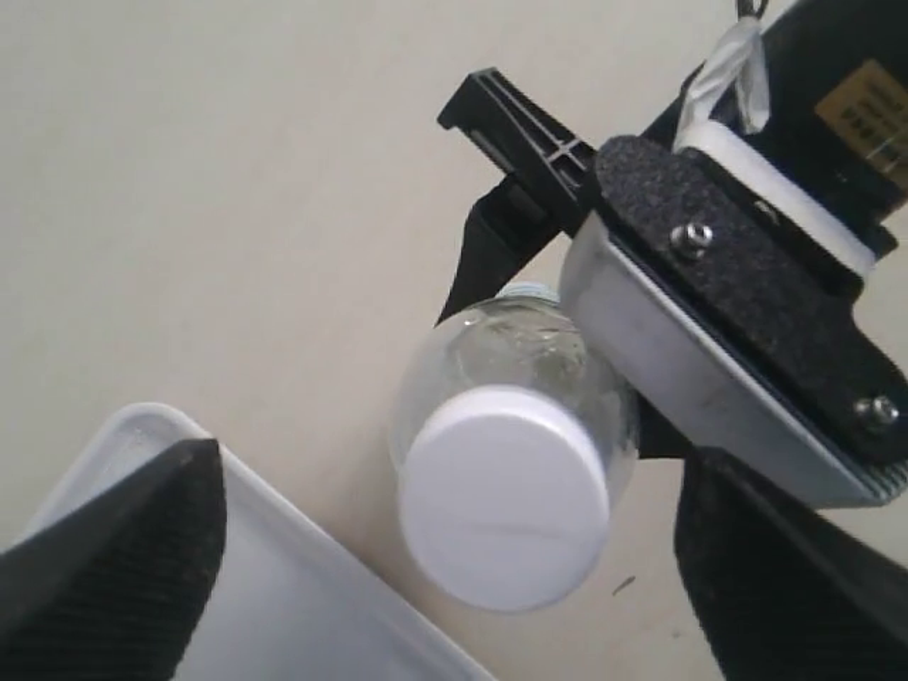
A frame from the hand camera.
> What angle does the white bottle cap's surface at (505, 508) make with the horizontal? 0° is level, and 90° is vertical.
3 deg
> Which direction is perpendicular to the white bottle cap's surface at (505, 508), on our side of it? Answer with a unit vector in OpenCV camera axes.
(-0.03, -0.10, -0.99)
